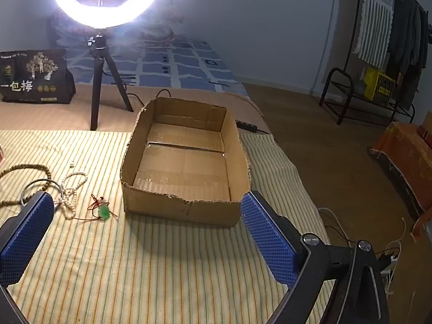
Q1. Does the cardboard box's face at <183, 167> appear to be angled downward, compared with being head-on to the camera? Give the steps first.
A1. Normal (right, down, forward): [0.24, -0.74, -0.62]
Result: No

